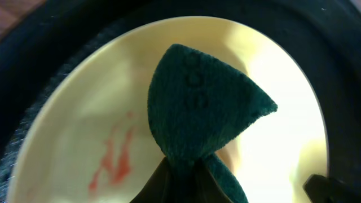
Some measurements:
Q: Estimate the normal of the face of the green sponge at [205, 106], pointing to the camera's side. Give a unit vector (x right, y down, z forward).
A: [0.15, -0.05, -0.99]
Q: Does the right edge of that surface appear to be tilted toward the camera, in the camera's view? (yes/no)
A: No
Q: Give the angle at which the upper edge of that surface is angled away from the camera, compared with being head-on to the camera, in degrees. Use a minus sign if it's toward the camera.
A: 1
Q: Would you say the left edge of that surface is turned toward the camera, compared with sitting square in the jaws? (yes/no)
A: Yes
